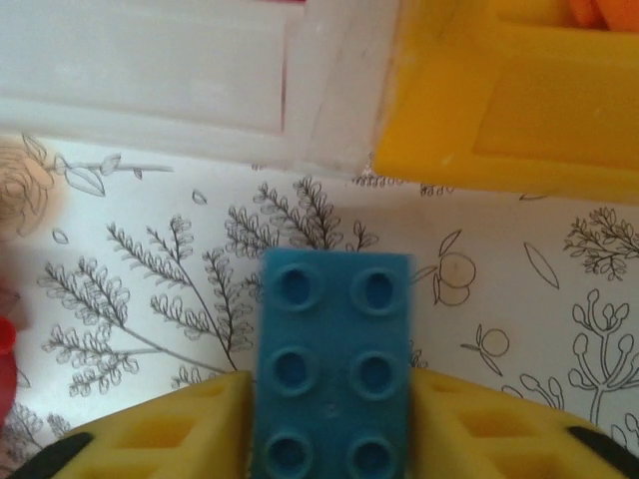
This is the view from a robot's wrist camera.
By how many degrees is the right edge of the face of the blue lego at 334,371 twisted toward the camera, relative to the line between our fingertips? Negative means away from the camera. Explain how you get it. Normal (right, down, forward): [0.01, -0.06, -1.00]
Line between the fingertips: [1.00, -0.02, -0.01]
Result: -1
